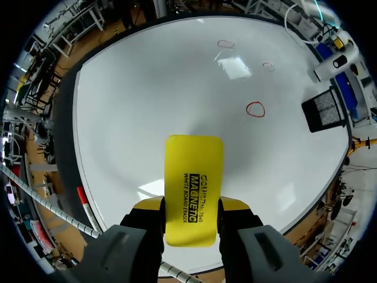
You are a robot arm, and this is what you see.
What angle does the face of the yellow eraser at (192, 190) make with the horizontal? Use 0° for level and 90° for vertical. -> 1 degree.
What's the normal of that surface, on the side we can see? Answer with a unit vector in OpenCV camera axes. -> [-0.01, -0.12, -0.99]
